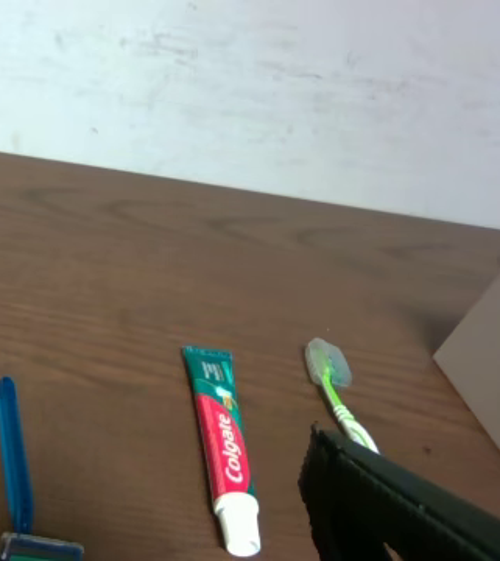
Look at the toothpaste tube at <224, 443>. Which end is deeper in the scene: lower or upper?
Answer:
the upper end
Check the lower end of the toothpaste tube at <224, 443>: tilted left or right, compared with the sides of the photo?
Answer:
right
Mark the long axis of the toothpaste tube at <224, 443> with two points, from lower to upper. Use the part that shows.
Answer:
<244, 555> and <206, 343>
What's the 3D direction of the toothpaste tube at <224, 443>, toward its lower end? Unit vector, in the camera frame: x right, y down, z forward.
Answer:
(0.18, 0.59, -0.79)
